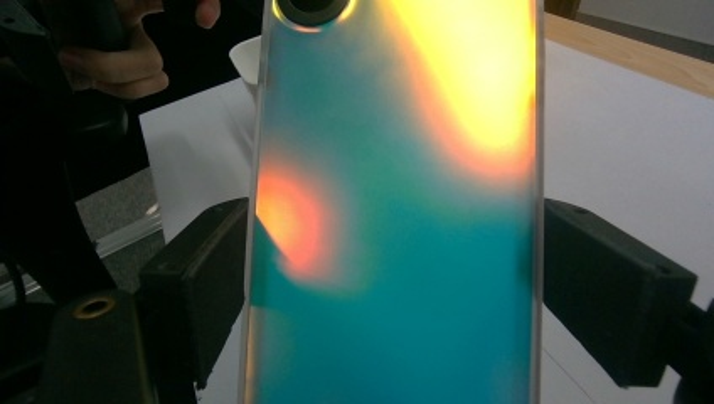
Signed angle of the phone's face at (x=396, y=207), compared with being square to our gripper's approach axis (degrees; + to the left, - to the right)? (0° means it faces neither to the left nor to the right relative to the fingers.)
1
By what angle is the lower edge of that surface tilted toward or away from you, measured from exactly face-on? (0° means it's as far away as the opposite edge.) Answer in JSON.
{"direction": "toward", "degrees": 3}
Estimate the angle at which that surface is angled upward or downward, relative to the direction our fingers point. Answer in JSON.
{"direction": "up", "degrees": 22}
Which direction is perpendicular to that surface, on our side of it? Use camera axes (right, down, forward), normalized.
[-0.01, -0.07, -1.00]
